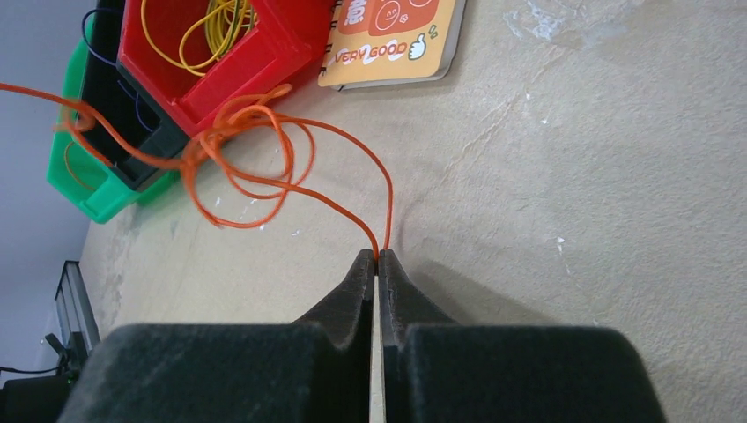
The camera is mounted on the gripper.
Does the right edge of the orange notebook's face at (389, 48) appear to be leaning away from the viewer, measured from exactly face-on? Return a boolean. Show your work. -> Normal (right, down, forward): (-0.65, -0.17, -0.74)
Result: false
